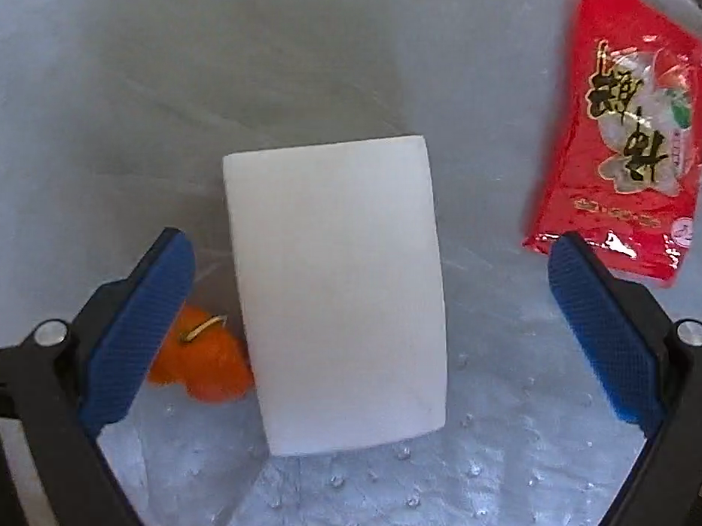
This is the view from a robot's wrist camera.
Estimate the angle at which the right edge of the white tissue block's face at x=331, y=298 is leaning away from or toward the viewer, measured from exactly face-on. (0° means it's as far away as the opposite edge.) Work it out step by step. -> Normal (right, down, forward): x=0.14, y=0.18, z=-0.97
Result: 6 degrees away
